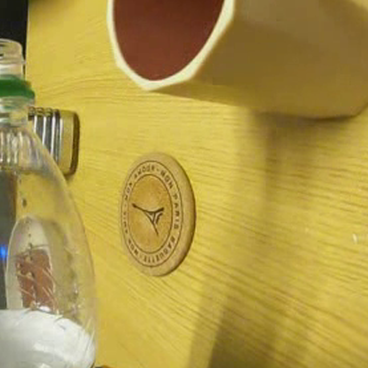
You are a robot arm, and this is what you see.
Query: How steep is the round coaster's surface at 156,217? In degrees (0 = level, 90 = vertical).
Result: 1°
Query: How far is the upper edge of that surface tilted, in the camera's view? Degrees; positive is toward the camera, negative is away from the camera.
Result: -6
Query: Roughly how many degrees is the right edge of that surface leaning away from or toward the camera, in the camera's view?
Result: toward the camera by 54°
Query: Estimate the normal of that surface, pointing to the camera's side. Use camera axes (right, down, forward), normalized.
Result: (-0.77, -0.10, -0.63)
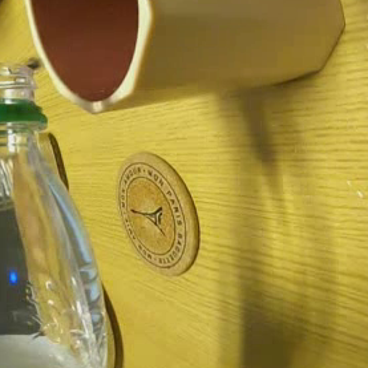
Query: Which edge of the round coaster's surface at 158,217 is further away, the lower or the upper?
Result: the lower edge
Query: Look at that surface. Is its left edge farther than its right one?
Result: yes
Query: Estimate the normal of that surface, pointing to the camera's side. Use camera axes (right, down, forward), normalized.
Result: (-0.78, 0.15, -0.61)
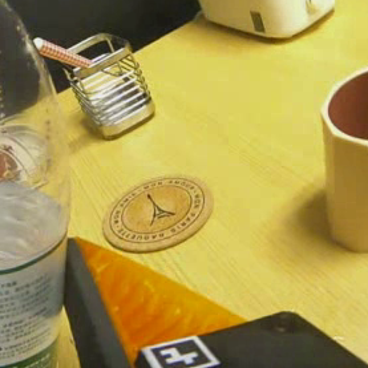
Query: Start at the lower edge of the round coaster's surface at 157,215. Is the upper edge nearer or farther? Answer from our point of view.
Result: farther
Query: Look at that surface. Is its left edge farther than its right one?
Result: yes
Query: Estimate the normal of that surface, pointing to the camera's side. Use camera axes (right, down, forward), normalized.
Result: (-0.20, -0.74, -0.64)
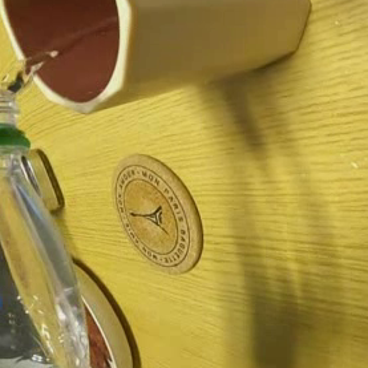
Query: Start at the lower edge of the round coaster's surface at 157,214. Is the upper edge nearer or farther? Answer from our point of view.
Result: nearer
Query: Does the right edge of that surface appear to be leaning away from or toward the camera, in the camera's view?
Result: toward the camera
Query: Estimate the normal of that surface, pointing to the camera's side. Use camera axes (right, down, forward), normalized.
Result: (-0.74, 0.24, -0.63)
